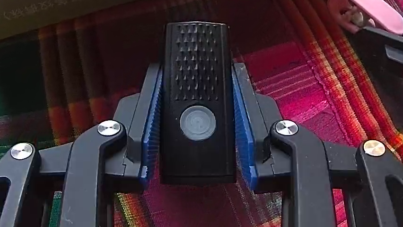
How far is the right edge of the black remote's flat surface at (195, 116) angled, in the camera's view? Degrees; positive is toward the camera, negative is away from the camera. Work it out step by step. Normal (right, down, forward): [0.04, -0.15, -0.99]
Result: -1
